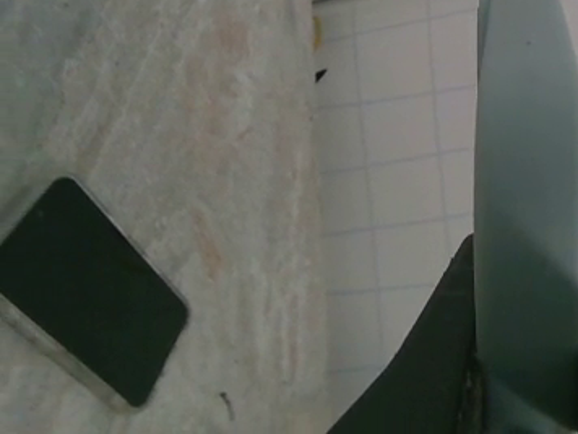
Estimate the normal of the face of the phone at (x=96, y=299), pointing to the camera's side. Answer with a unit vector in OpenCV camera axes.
[0.86, -0.08, -0.51]
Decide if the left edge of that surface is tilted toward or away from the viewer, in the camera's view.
toward
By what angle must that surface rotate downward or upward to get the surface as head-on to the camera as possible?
turn it 1 deg down
